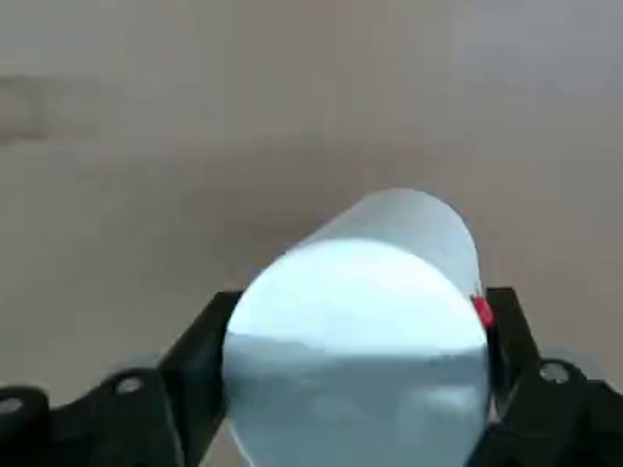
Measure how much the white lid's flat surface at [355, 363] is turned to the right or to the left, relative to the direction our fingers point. 5 degrees left
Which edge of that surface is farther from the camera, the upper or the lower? lower
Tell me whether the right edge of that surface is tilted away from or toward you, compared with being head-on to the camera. toward
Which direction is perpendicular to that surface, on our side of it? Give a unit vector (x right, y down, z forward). (-0.23, 0.25, -0.94)
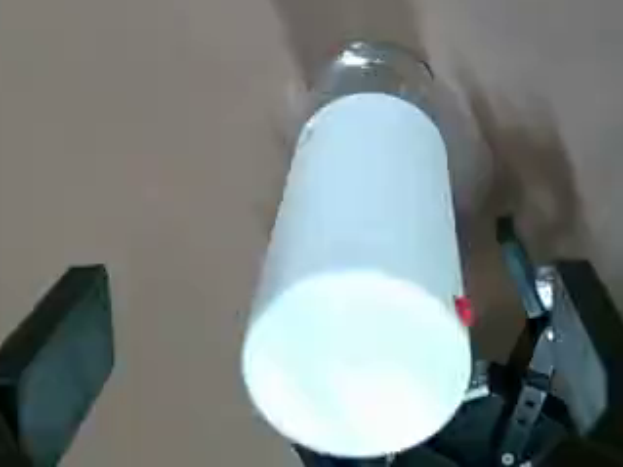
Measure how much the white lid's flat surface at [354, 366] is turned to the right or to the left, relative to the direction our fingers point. 1 degree left
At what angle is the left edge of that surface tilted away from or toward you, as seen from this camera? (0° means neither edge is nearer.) 3 degrees away
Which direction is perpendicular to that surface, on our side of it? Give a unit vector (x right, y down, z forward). (-0.10, 0.50, -0.86)
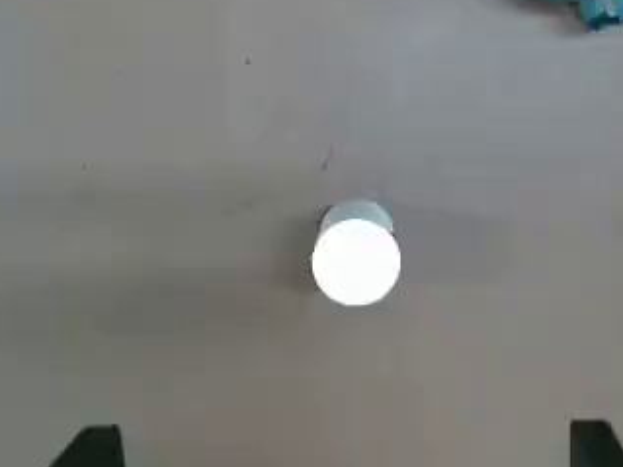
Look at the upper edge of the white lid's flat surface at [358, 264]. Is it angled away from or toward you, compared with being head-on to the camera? toward
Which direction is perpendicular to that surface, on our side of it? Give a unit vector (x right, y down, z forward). (-0.10, 0.16, -0.98)
